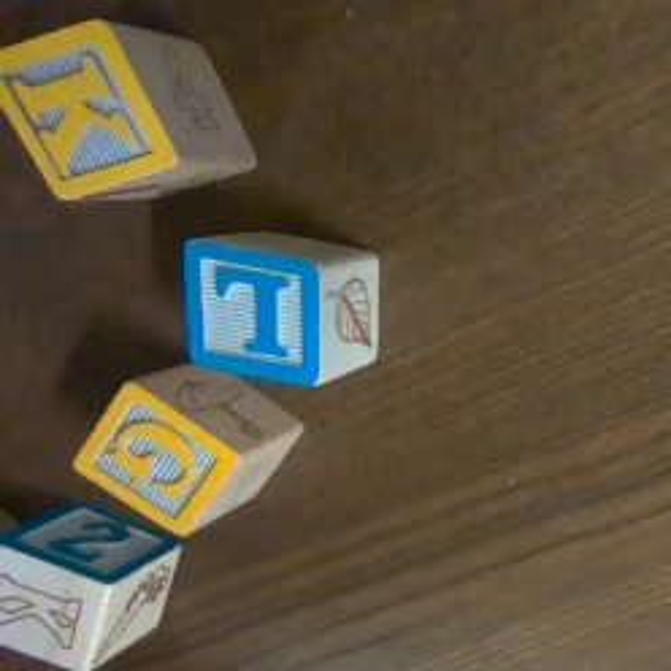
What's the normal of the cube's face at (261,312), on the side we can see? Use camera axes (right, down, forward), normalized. [-0.46, 0.16, -0.87]
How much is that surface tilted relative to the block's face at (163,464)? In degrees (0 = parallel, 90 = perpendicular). 1°
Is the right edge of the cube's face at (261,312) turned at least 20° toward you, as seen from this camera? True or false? true
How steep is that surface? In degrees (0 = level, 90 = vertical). 1°
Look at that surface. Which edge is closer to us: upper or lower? upper
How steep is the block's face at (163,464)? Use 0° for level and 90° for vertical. 1°
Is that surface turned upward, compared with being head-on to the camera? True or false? false
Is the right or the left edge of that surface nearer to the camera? right
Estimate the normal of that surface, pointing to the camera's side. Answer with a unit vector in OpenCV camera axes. [-0.46, 0.18, -0.87]
